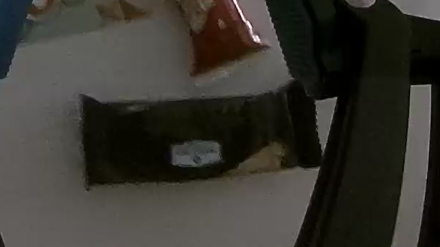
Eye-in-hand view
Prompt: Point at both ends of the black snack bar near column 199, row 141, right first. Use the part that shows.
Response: column 317, row 119 and column 79, row 146

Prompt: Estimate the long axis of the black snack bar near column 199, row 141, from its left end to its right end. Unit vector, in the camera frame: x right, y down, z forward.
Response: [0.98, -0.12, 0.19]

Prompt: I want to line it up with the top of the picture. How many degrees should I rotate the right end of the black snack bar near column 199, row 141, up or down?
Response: Turn it down by 6 deg.

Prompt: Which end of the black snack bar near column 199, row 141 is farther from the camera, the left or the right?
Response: Right.

